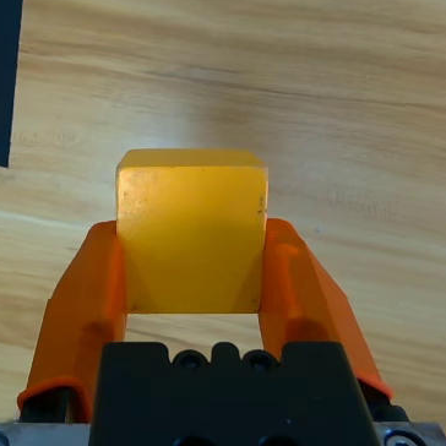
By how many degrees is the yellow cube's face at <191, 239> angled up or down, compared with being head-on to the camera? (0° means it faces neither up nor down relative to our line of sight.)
down by 18°

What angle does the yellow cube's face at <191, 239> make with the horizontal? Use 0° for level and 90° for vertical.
4°

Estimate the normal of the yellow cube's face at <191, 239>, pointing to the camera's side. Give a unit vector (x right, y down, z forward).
x=0.05, y=0.28, z=-0.96

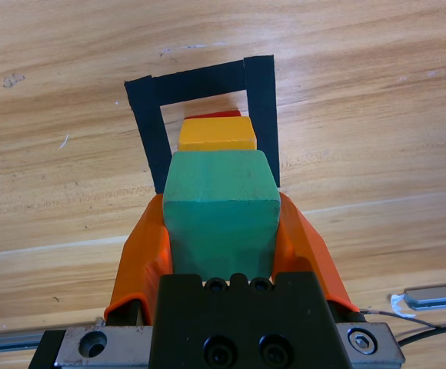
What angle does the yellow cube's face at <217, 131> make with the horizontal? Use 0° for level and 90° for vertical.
89°

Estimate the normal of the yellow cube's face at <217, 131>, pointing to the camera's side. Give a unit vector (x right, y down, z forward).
x=-0.04, y=-0.86, z=-0.51

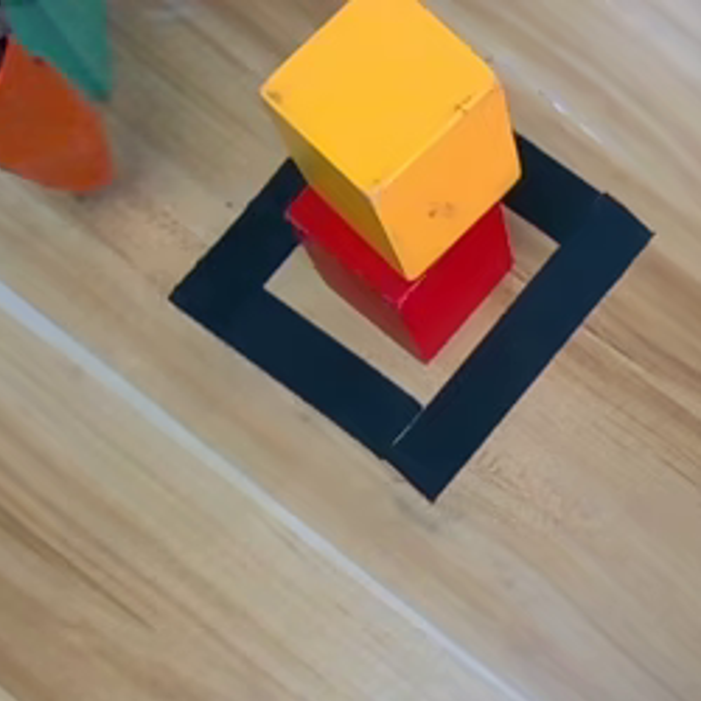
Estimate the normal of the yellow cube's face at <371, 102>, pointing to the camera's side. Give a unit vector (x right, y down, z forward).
x=-0.26, y=-0.38, z=-0.89

